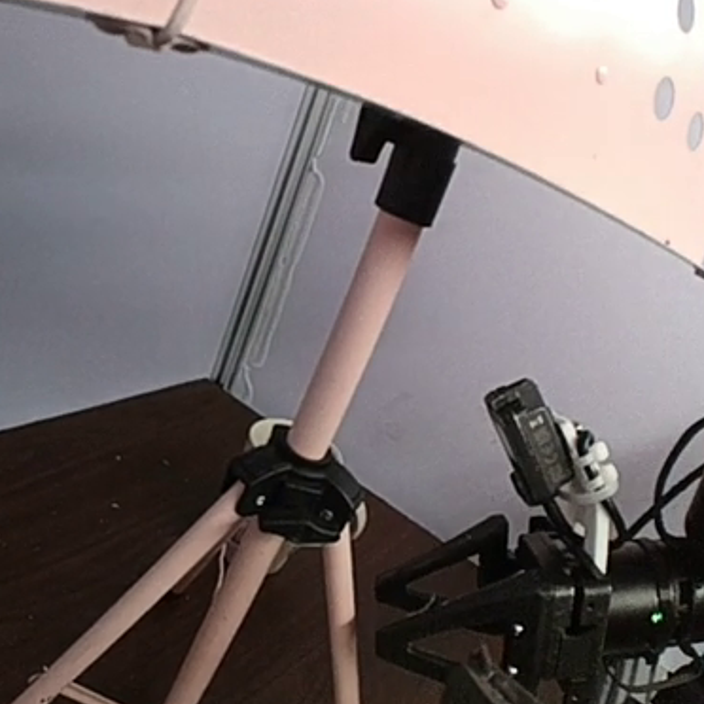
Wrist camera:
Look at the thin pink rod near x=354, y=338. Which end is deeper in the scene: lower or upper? Lower
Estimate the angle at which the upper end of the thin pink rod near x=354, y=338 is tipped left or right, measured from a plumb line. 2 degrees right
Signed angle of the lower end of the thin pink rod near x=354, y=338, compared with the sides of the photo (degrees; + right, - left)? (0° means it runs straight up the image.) -24
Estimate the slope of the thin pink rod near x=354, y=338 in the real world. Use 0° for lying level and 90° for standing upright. 88 degrees
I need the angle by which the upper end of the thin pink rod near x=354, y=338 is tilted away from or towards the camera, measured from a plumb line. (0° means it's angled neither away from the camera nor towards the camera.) 1 degree away
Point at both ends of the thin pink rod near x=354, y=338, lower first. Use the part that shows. x=300, y=454 and x=404, y=220
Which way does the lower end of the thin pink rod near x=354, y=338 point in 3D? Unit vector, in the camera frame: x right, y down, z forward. [-0.40, 0.86, 0.32]
